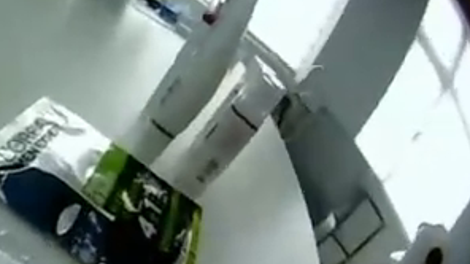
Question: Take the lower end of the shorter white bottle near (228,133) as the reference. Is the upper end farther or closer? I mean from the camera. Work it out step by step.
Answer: Ends: upper (272,74); lower (179,188)
Axis, lower to upper (right, down, forward): (0.67, -0.73, -0.14)
Result: Closer.

